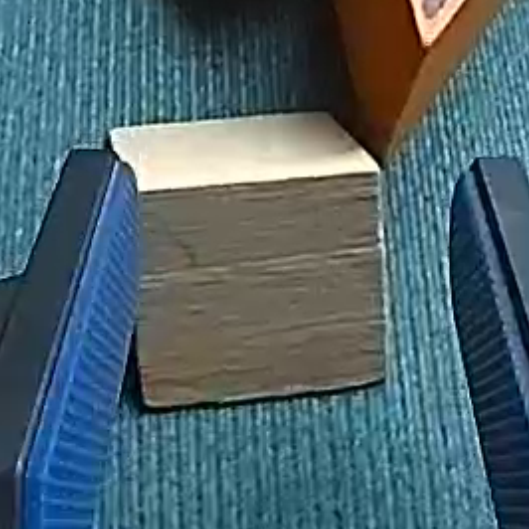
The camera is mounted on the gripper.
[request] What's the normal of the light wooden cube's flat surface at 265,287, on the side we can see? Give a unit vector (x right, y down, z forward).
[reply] x=0.20, y=0.36, z=-0.91
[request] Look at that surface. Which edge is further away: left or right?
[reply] the right edge
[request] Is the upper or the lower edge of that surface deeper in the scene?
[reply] the lower edge
